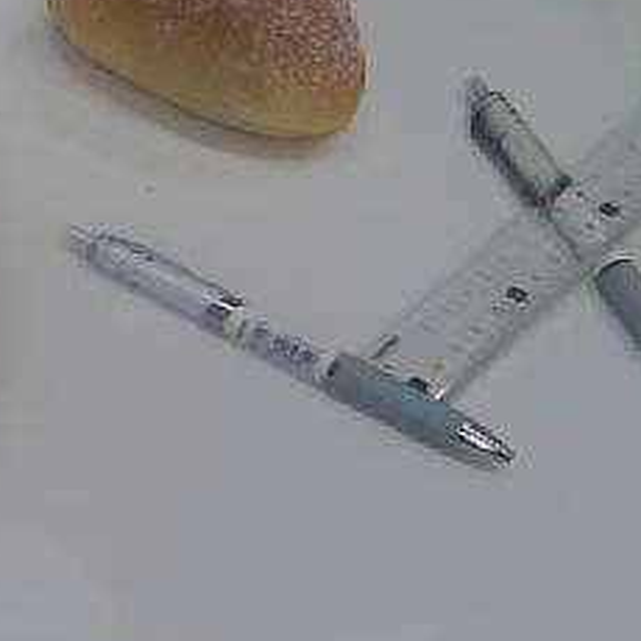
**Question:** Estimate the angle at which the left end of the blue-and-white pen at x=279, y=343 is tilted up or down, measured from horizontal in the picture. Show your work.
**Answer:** Ends: left x=72, y=234; right x=507, y=463
Result: 28° up

